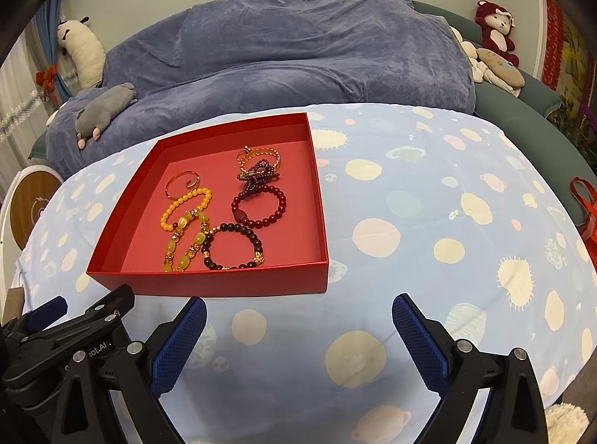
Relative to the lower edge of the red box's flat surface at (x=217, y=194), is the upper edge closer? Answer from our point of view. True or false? false
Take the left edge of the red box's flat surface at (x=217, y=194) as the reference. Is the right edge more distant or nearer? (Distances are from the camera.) nearer
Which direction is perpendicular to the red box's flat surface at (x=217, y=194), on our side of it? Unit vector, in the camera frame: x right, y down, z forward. x=-0.08, y=-0.64, z=-0.77
